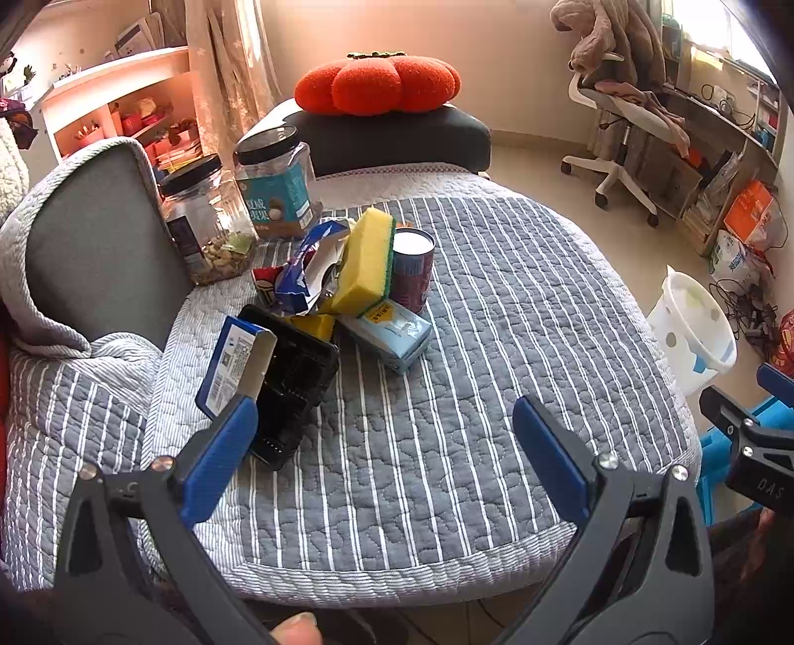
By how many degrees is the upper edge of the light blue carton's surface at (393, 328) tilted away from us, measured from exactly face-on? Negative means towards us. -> 35
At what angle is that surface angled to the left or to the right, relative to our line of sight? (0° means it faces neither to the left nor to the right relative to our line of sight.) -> Left by 1 degree.
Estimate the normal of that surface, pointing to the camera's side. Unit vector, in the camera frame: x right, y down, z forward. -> [0.00, -0.59, -0.81]
